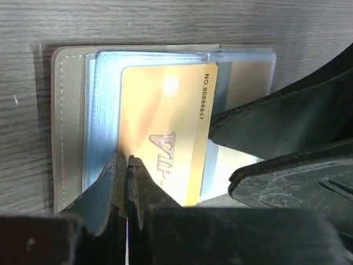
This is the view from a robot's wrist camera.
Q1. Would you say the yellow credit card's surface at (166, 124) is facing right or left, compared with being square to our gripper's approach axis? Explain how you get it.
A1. Normal (right, down, forward): [0.58, 0.33, -0.74]
Fingers: [-0.10, -0.78, 0.61]
Result: Right

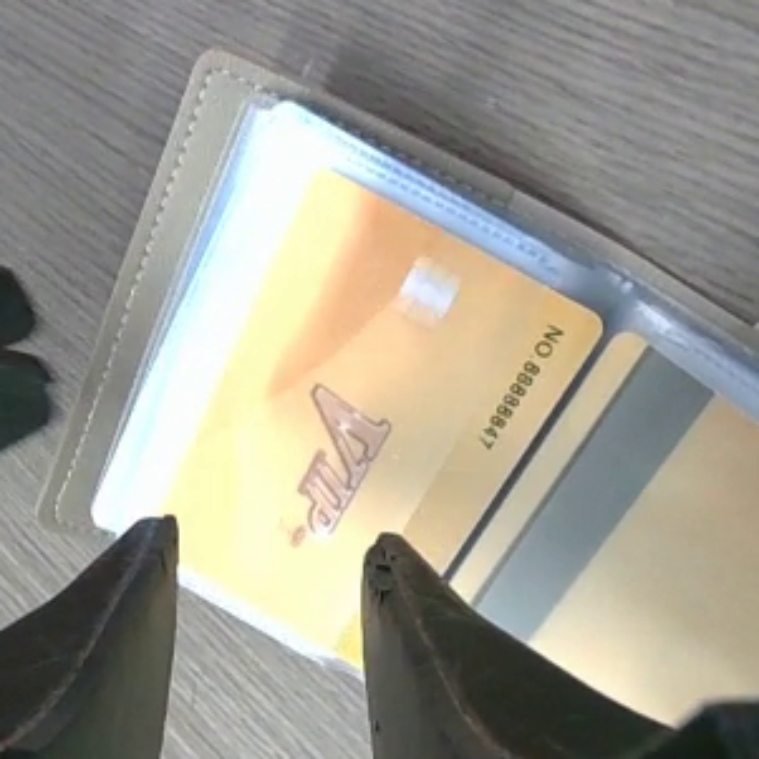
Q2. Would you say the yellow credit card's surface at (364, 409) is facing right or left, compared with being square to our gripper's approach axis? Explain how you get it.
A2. Normal (right, down, forward): [-0.28, 0.28, -0.92]
Fingers: [-0.06, -0.73, 0.68]
Result: Left

